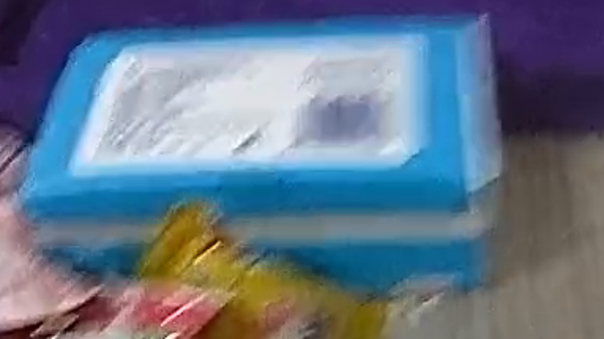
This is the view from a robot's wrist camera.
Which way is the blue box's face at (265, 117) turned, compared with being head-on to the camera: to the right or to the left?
to the left
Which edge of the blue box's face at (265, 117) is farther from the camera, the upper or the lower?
the upper edge
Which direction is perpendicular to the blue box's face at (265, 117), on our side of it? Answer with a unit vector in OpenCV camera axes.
[-0.11, -0.71, -0.69]
